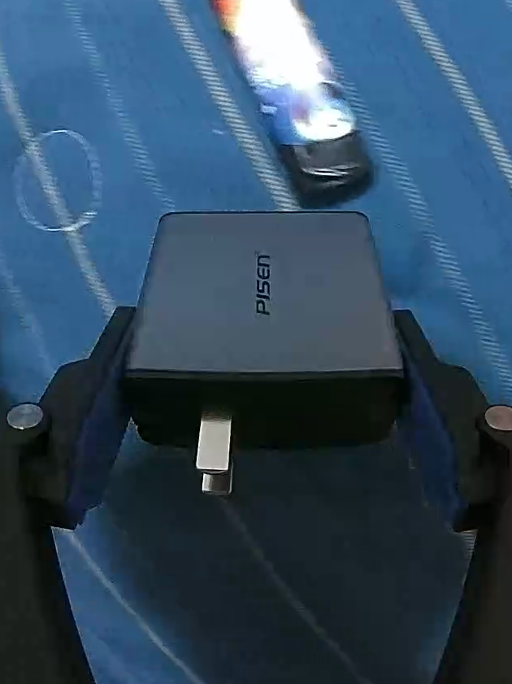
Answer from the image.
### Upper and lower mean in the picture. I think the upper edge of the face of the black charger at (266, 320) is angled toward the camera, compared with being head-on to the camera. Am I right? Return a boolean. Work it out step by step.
Normal (right, down, forward): [-0.03, -0.58, -0.81]
Result: false

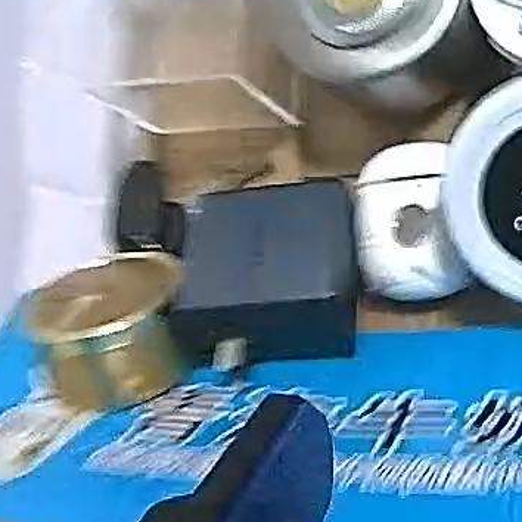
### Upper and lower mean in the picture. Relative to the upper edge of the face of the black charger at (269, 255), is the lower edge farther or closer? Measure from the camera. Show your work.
Normal (right, down, forward): [-0.31, -0.62, -0.73]
Result: closer

